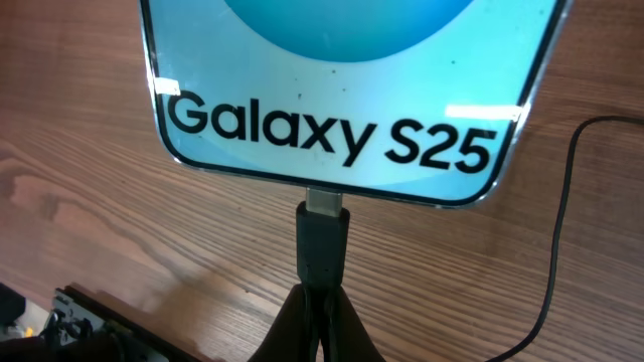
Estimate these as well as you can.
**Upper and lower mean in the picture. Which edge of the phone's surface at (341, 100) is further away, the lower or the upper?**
Lower.

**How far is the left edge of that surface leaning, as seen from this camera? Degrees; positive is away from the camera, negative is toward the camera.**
5

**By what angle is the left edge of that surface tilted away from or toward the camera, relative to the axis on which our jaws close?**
8° away.

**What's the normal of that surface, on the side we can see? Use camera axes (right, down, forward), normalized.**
x=-0.15, y=0.40, z=-0.90

